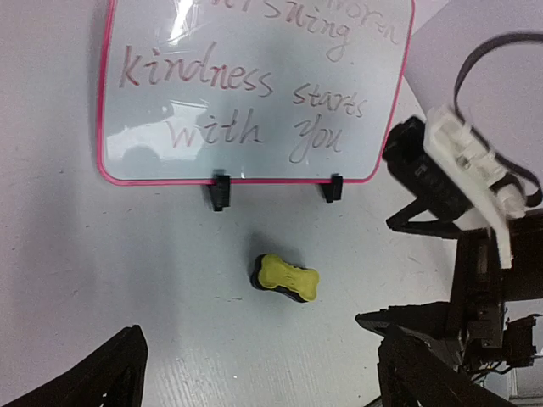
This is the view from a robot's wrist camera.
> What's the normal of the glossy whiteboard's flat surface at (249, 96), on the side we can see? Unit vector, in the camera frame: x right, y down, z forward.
[0.46, 0.44, -0.77]
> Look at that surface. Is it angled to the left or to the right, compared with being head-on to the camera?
right
